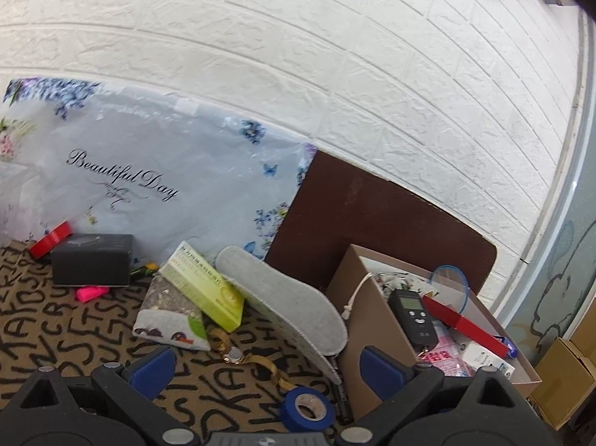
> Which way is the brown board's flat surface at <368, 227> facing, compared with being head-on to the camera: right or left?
right
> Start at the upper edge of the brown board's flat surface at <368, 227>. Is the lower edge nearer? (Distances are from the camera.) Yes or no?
no
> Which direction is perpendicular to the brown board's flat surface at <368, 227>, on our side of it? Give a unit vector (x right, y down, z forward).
[0.23, 0.31, -0.92]
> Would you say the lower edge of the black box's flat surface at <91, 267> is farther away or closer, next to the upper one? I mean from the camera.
farther away
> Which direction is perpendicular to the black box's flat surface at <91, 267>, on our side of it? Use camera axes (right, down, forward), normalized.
[0.45, 0.20, -0.87]
